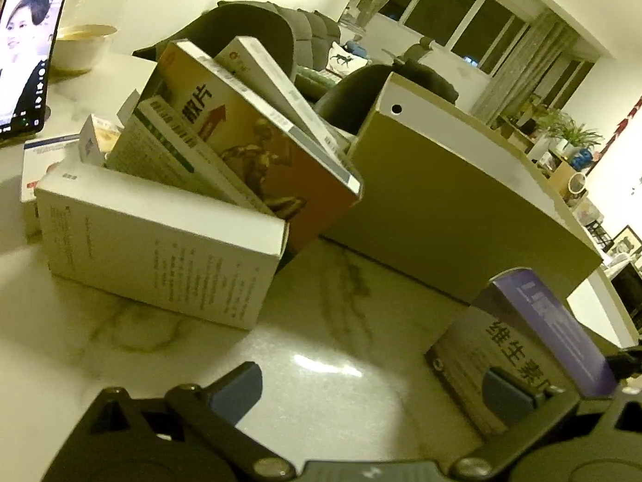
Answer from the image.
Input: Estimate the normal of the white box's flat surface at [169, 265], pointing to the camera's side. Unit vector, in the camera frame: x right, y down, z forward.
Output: x=-0.03, y=0.66, z=-0.75
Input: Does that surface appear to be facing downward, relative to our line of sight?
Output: yes
